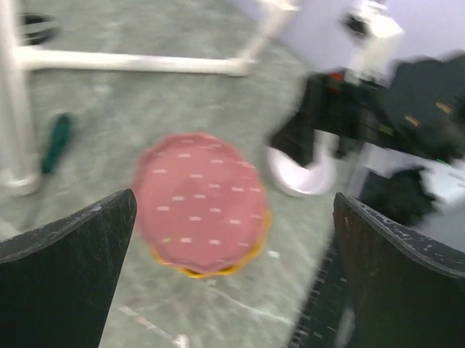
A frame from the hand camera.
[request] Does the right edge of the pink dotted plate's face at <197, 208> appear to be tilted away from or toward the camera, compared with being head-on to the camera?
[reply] away
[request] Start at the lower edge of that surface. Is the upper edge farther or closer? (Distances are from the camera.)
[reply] farther
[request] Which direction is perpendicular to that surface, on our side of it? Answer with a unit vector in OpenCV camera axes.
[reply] (0.46, -0.33, -0.83)
